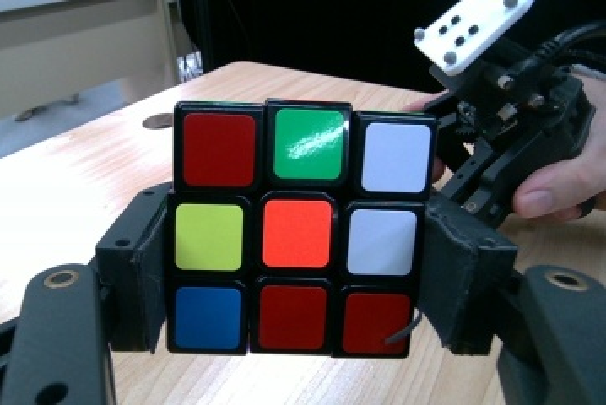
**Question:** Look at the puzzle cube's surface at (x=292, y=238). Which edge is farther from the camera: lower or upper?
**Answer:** Lower

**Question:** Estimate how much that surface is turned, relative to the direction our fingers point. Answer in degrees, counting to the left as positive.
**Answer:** 3

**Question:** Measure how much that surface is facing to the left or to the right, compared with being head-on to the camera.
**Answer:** 5 deg right

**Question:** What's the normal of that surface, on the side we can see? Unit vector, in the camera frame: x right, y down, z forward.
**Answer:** (0.11, 0.10, -0.99)

